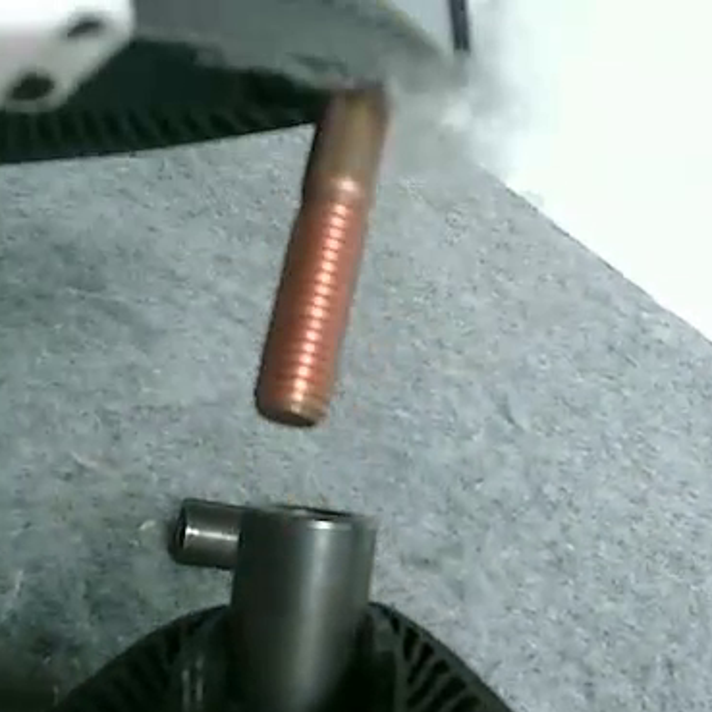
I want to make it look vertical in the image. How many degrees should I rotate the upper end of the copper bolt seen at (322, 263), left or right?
turn it left by 12°
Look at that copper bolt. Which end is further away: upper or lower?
upper
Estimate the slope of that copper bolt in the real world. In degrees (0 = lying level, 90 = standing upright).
40°
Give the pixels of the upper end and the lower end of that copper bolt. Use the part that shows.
(359, 86) and (288, 425)
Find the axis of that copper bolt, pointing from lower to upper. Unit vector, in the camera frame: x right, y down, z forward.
[0.20, -0.96, 0.19]
